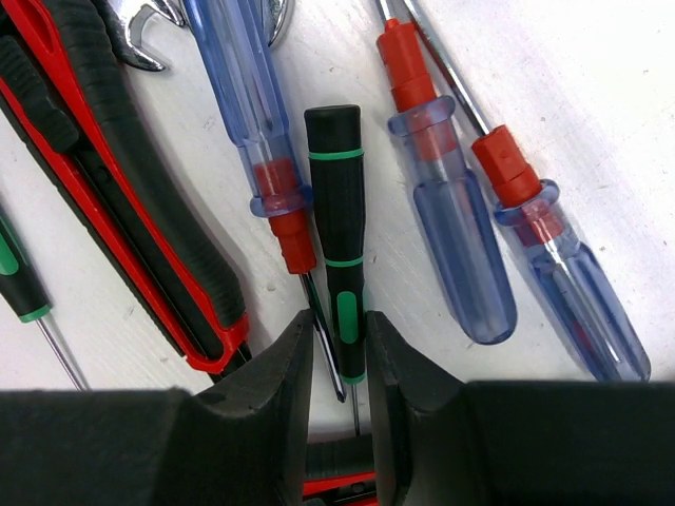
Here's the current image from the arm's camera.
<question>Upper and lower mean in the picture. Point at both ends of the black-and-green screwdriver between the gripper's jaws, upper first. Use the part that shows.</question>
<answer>331,106 and 357,433</answer>
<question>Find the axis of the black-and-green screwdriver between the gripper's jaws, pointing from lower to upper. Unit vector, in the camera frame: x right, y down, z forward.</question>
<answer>[-0.08, -0.92, -0.38]</answer>
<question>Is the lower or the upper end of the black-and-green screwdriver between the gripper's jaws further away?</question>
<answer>the lower end</answer>
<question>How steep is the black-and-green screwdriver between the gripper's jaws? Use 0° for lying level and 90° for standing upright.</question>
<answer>5 degrees</answer>
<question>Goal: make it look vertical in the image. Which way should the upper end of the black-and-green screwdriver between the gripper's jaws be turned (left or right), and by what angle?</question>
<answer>turn it right by 5 degrees</answer>
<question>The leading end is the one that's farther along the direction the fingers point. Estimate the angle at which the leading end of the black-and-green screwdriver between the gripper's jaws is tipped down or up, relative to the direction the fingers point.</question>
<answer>up by 64 degrees</answer>
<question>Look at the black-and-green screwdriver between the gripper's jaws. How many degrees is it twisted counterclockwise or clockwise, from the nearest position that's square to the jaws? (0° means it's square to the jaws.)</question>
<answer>counterclockwise by 4 degrees</answer>
